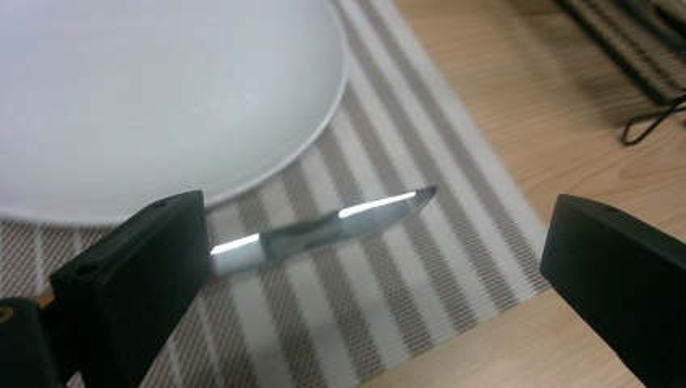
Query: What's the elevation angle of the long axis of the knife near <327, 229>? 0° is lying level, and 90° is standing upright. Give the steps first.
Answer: Ends: right <438, 196>; left <211, 263>
Axis, left to right (right, down, forward): x=0.90, y=-0.24, z=0.35
Up: x=0.18, y=-0.46, z=-0.87
Result: 2 degrees.
